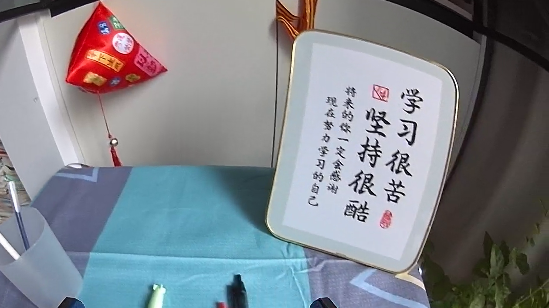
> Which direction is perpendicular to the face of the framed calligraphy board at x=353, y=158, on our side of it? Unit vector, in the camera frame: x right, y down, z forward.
(-0.19, 0.07, -0.98)
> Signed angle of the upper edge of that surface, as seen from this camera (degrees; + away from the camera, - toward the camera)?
-4
